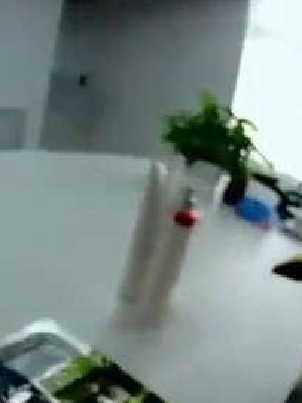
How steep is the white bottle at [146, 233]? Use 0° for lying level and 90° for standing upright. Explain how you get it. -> Ends: upper [160, 162]; lower [128, 303]
Axis, lower to upper (right, down, forward): x=0.21, y=-0.93, z=-0.30
Up: x=0.25, y=-0.93, z=-0.25
Result: 86 deg
